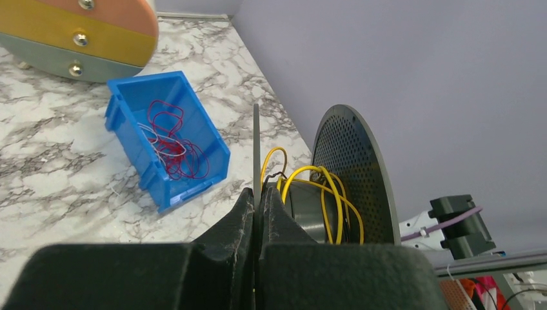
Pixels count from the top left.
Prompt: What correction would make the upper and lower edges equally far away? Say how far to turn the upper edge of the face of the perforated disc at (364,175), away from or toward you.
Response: turn it 3 deg toward me

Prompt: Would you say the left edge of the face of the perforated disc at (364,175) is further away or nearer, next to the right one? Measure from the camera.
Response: further away

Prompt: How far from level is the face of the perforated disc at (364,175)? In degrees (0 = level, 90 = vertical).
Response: 67 deg

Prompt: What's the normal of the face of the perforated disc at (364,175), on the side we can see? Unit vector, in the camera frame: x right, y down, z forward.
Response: (-0.97, -0.06, -0.23)

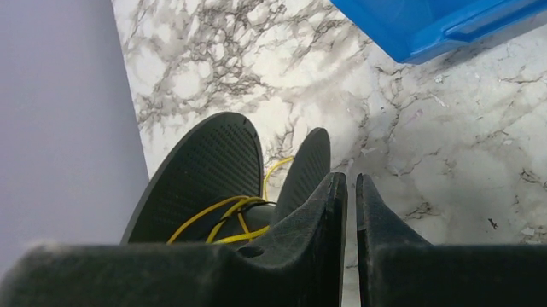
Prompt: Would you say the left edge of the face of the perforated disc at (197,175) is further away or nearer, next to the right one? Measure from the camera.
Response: nearer

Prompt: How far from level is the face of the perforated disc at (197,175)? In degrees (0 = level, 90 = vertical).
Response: 71 deg

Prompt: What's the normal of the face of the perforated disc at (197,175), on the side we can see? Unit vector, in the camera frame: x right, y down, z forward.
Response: (0.85, 0.09, -0.52)

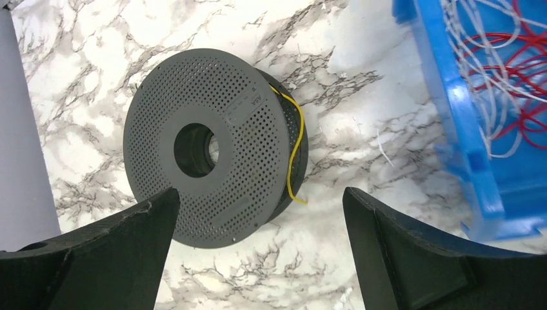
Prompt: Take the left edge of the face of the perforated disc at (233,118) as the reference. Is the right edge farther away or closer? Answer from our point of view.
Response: closer

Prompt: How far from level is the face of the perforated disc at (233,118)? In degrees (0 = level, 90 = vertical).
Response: 0 deg

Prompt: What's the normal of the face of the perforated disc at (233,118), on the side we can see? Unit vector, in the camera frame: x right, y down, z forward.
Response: (-0.38, 0.05, -0.92)

